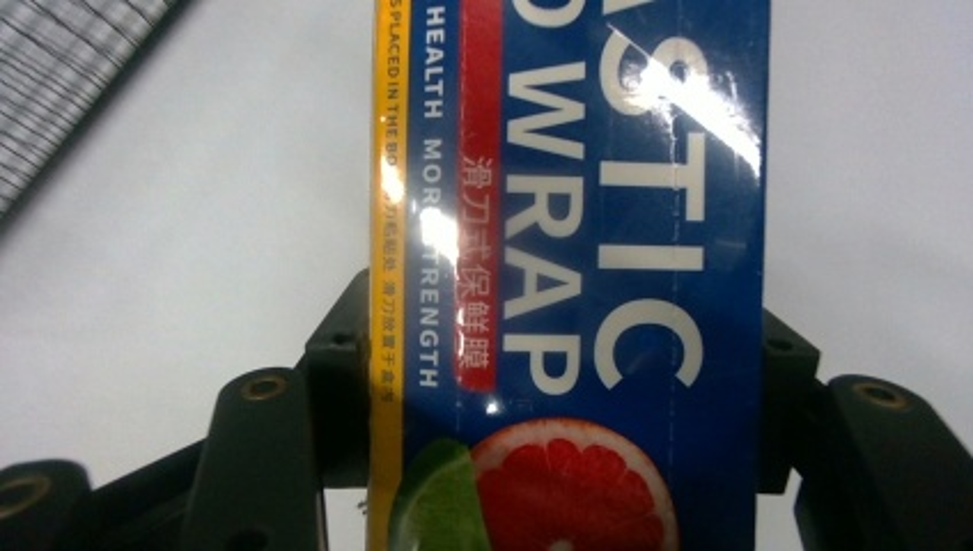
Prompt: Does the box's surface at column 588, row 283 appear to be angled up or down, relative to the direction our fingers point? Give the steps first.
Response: Normal (right, down, forward): [-0.02, 0.05, -1.00]
Fingers: [-0.01, -0.31, 0.95]
Result: Up

